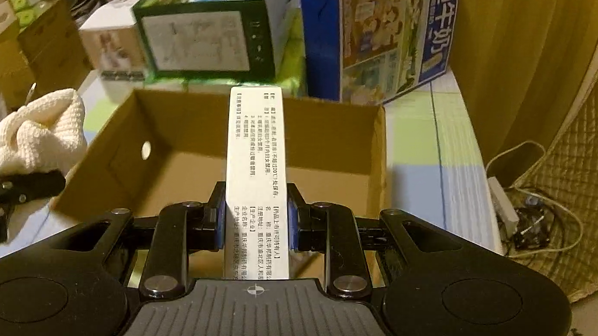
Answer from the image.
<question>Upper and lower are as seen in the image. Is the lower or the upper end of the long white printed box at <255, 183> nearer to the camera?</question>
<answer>Lower</answer>
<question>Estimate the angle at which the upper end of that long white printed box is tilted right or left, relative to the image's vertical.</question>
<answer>1 degree right</answer>
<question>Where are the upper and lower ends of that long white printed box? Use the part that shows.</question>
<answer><257, 86> and <253, 279></answer>
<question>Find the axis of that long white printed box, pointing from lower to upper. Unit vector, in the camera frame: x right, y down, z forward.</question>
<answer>x=-0.04, y=-0.93, z=0.36</answer>
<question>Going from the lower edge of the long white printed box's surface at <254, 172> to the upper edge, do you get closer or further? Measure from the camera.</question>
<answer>Further</answer>
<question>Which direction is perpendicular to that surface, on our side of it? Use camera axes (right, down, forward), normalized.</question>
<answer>x=0.09, y=-0.37, z=-0.93</answer>
